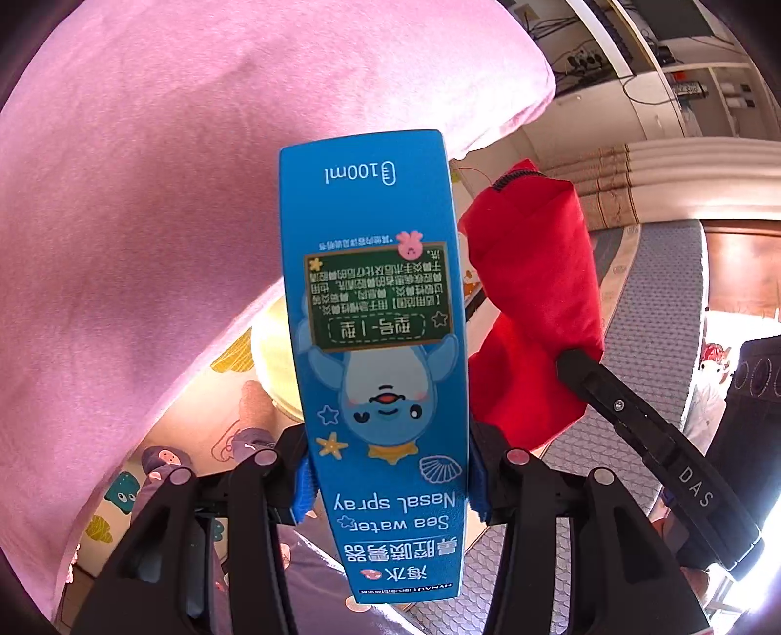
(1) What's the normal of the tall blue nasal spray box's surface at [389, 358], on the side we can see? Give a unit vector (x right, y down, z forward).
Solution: [0.04, 0.08, -1.00]
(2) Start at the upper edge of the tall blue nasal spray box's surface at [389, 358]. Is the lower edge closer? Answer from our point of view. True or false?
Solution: False
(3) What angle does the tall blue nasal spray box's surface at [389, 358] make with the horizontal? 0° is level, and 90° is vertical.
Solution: 24°
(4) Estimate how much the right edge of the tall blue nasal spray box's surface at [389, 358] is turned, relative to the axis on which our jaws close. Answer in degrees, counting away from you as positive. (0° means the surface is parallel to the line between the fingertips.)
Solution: 2
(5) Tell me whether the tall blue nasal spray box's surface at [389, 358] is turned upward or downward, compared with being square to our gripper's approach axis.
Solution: Up
